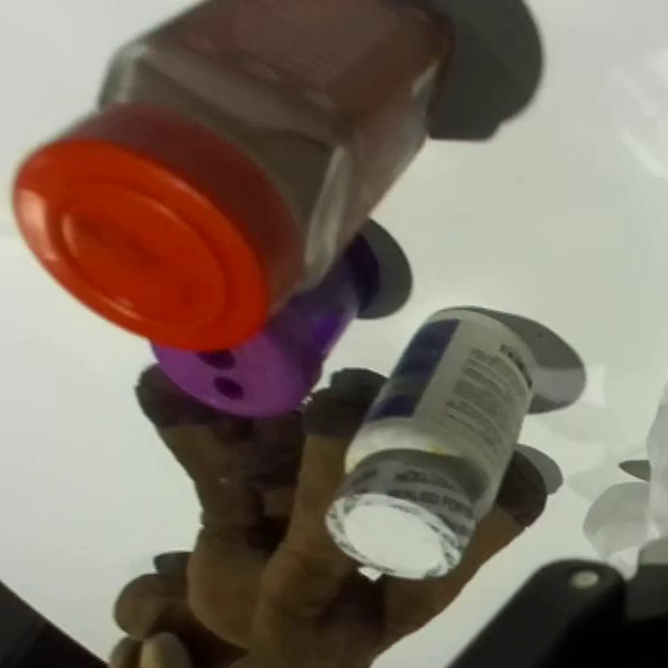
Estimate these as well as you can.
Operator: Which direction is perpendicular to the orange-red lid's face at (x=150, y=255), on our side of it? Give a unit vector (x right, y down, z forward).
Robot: x=-0.37, y=0.61, z=-0.70
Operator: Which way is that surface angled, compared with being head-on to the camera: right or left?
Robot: Left
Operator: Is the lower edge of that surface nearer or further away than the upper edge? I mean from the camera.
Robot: Further away
